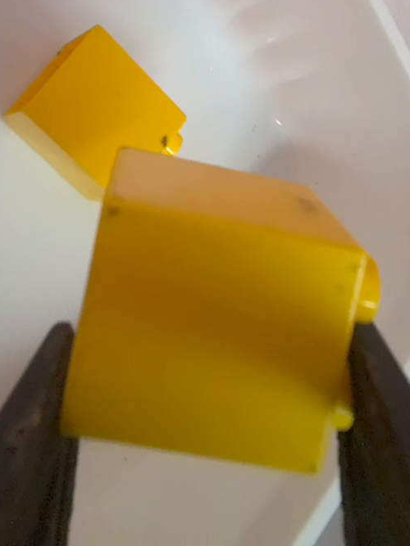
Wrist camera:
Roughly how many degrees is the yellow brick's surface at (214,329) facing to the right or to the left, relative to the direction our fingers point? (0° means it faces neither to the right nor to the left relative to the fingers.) 4° right
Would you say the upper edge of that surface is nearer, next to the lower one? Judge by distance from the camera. Yes
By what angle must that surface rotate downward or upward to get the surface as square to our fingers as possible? Turn it 24° down
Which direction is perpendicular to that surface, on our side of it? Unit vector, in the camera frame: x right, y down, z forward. (0.10, 0.39, -0.91)
